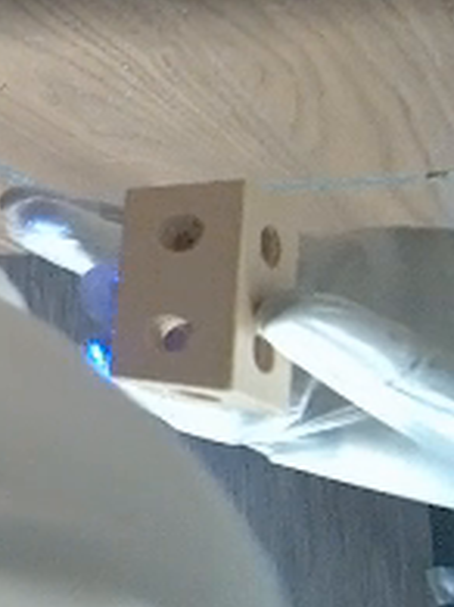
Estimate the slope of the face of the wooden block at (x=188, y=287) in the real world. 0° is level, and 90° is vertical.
90 degrees

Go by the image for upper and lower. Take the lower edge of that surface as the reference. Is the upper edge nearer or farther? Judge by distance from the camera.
Farther

